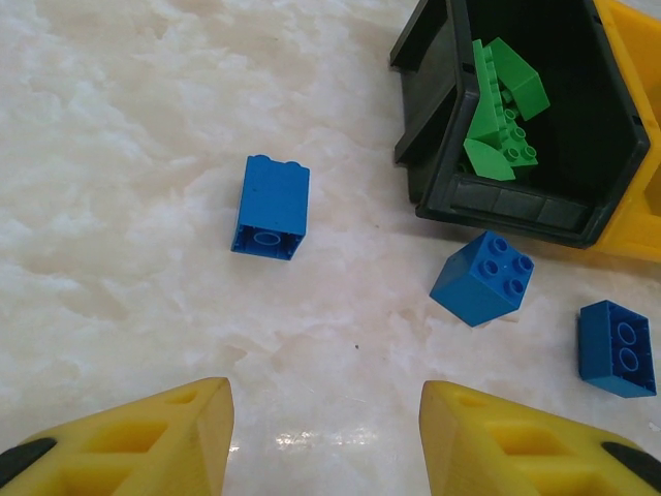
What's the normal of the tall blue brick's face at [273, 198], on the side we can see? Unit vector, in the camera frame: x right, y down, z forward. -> [0.31, -0.40, -0.86]
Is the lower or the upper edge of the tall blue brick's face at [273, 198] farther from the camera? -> the upper edge
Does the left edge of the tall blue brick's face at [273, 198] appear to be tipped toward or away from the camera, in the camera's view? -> toward the camera
